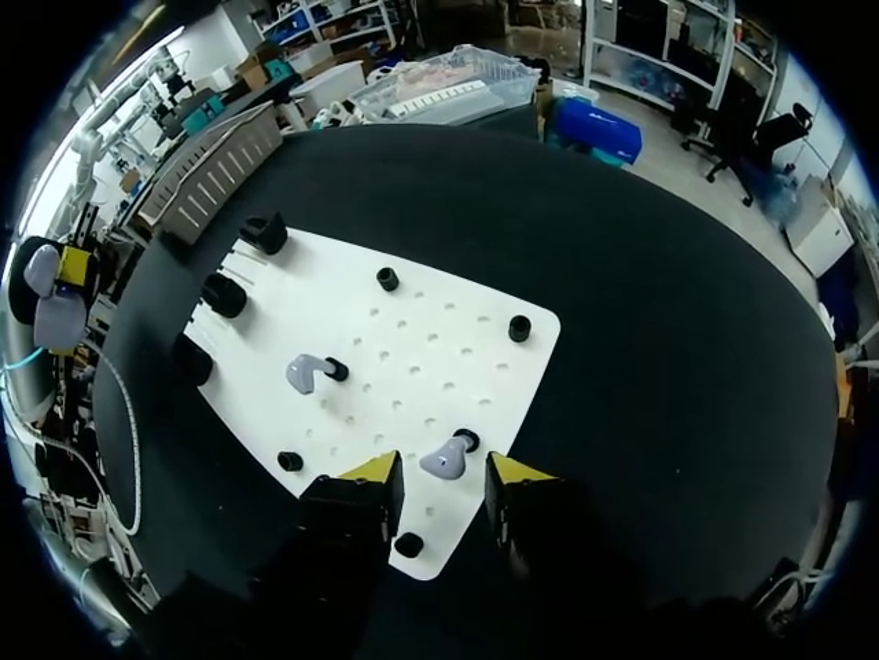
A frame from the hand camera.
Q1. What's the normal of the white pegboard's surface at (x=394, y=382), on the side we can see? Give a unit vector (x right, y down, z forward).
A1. (-0.18, -0.38, -0.91)

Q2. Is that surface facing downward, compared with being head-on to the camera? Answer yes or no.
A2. no

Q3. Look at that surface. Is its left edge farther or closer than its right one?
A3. farther

